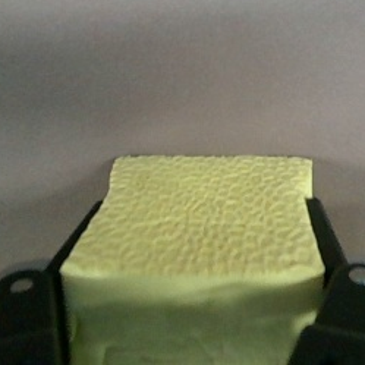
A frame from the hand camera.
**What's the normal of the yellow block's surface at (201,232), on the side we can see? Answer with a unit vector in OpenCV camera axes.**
[-0.01, -0.90, -0.43]

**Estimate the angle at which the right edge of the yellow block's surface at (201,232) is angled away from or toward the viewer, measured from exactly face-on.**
1 degree toward the viewer

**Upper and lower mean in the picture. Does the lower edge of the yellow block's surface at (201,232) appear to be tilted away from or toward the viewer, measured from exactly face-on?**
toward the viewer

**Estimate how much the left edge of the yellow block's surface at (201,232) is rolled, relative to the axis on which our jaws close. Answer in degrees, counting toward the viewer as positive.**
2

